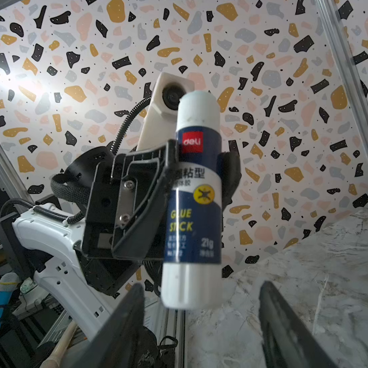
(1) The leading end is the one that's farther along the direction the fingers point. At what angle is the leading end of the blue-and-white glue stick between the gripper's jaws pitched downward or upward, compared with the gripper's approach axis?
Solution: 45° up
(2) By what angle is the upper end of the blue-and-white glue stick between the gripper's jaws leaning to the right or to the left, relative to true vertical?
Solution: 31° right
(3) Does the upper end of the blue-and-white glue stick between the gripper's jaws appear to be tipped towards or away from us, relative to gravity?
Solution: away
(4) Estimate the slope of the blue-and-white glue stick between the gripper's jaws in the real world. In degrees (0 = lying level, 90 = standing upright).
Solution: 52°
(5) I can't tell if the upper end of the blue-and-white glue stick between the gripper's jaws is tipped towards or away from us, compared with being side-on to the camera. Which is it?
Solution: away
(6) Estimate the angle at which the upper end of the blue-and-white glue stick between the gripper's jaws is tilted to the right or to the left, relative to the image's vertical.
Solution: 2° right
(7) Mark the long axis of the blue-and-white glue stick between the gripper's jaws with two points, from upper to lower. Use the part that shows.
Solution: <200, 91> and <192, 309>
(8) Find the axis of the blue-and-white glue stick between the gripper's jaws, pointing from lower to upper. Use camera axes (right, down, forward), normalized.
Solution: [0.05, -0.97, 0.24]
